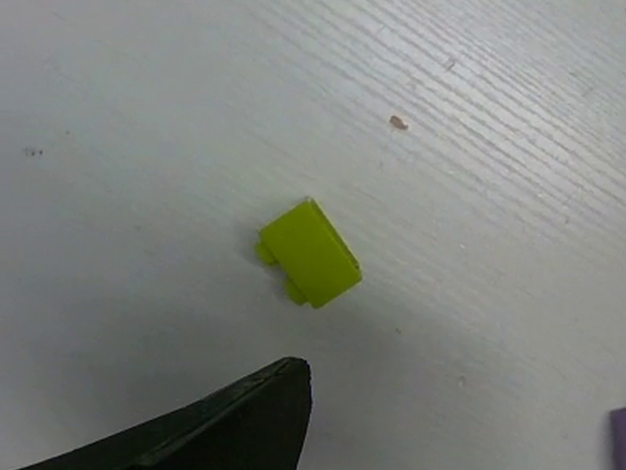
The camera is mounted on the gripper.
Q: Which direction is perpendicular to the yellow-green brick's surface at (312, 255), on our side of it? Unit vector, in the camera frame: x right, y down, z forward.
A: [-0.02, 0.12, -0.99]
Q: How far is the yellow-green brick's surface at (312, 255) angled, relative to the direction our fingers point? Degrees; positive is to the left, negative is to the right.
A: -20
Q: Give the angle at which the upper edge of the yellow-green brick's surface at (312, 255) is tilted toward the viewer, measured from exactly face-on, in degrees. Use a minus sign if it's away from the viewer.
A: 9
